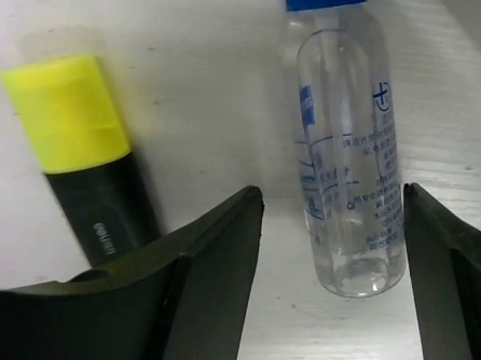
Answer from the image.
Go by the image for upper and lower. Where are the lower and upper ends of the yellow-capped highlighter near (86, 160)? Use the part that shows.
(128, 252) and (41, 61)
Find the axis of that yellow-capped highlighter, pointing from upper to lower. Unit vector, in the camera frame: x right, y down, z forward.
x=0.29, y=0.88, z=0.37
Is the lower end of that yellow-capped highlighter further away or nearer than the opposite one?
Further away.
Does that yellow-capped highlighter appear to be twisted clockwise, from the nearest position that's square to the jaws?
No.
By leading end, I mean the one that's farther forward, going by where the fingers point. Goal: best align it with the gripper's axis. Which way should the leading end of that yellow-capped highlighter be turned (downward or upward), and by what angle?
Turn it 61° downward.
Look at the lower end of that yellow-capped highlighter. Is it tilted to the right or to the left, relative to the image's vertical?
To the right.
